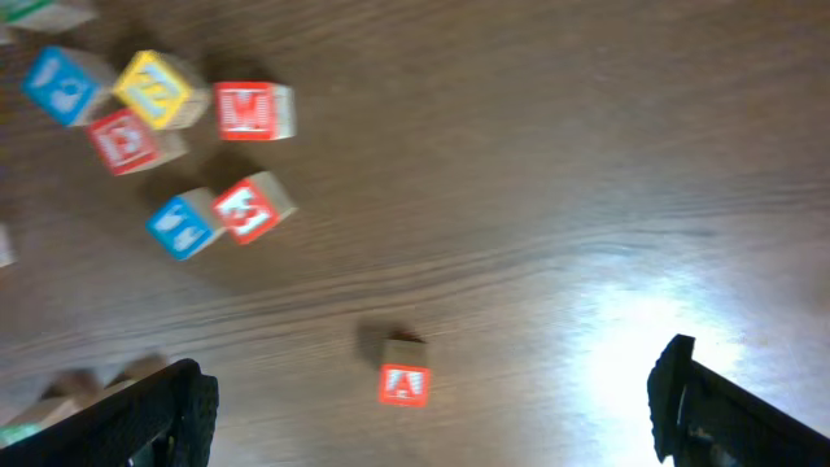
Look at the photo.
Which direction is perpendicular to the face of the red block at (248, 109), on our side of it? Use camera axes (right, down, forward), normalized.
[-0.02, 0.31, -0.95]
